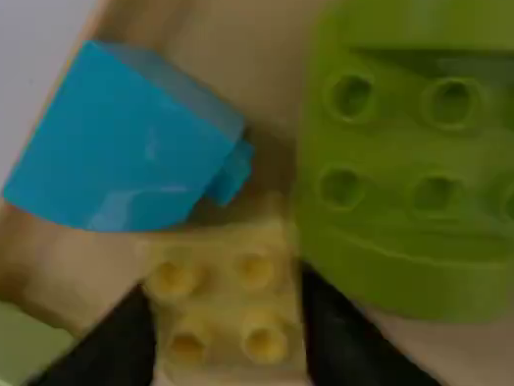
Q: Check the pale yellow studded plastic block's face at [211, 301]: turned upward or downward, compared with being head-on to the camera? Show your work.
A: Normal (right, down, forward): (0.08, 0.21, -0.97)
Result: Downward
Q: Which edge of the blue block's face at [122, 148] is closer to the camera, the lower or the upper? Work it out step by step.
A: Normal (right, down, forward): (0.00, 0.29, -0.96)
Result: The upper edge
